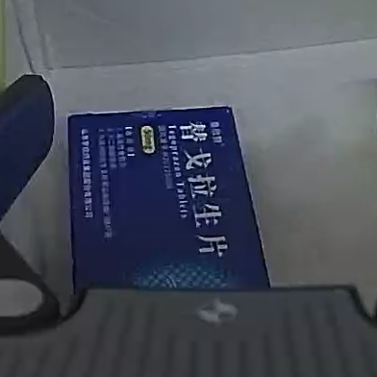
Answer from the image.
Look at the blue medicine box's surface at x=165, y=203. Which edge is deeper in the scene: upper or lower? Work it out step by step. Normal (right, down, forward): x=-0.03, y=-0.55, z=-0.83
Result: Upper.
